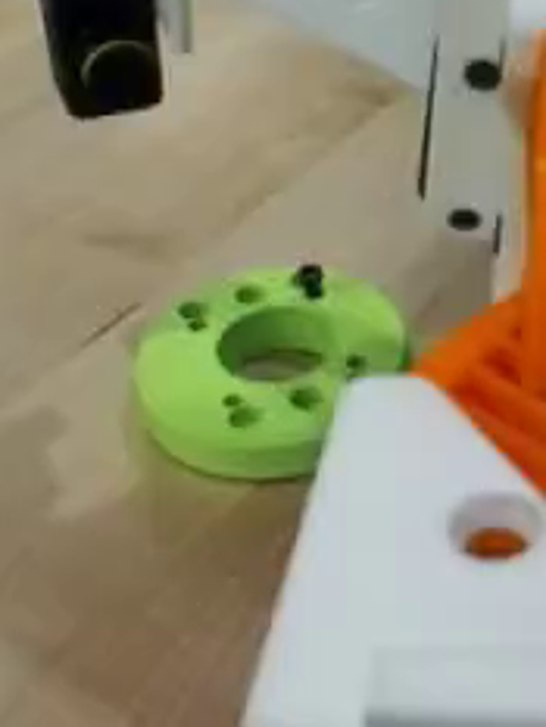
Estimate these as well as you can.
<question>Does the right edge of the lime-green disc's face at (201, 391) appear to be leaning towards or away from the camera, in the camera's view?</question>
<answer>towards</answer>
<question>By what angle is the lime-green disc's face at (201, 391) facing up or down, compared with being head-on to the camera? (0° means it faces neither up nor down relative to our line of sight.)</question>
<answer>46 degrees up</answer>
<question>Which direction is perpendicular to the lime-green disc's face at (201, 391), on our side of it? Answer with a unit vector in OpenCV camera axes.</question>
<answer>(-0.11, -0.73, -0.67)</answer>
